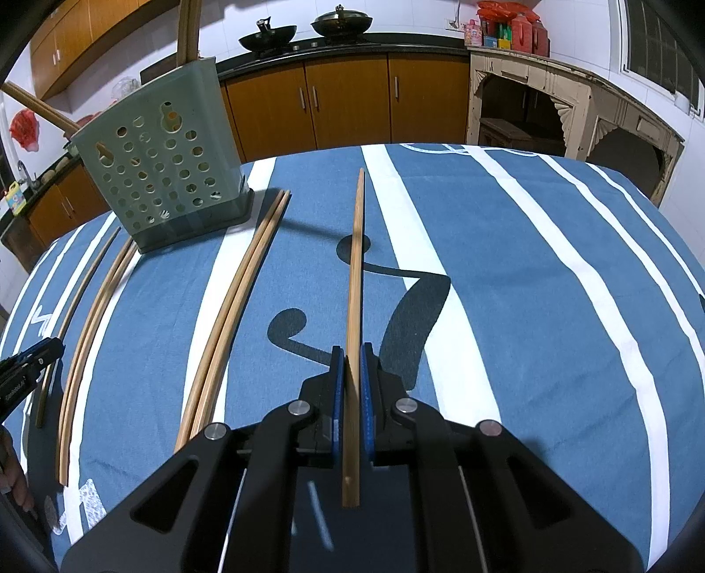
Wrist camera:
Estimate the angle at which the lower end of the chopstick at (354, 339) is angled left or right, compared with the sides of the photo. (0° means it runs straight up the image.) 2° left
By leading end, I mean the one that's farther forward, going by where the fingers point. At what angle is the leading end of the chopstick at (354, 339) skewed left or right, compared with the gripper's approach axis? 2° right
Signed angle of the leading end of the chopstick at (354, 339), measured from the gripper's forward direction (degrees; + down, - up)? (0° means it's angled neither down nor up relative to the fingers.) -33
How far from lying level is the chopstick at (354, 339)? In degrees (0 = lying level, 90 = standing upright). 2°
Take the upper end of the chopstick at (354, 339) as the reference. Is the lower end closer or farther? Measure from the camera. closer
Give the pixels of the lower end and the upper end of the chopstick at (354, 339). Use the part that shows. (347, 507) and (359, 168)
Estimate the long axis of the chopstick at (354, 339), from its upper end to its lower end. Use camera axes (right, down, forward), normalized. x=-0.03, y=0.75, z=-0.67
